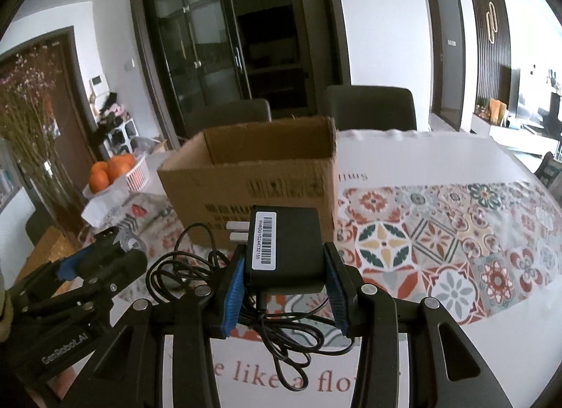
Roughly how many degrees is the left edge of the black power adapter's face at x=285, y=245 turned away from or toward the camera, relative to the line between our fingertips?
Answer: 1° toward the camera
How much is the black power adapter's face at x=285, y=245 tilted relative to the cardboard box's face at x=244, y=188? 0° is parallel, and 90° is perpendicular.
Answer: 83°
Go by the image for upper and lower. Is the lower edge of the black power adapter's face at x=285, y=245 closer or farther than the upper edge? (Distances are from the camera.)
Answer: Closer
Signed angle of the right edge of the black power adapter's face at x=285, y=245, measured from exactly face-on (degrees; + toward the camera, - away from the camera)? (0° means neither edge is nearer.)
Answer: -2
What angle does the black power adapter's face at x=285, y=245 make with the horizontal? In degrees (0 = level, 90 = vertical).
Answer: 13°
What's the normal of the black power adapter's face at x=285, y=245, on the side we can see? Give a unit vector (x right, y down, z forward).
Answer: x=0.01, y=-0.67, z=-0.74
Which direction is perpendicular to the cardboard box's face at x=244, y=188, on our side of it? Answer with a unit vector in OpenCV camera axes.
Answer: x=-0.20, y=0.64, z=-0.74
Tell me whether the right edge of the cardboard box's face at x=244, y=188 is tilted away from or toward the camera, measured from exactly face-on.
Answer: Toward the camera
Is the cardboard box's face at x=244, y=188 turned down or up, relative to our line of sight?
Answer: Down
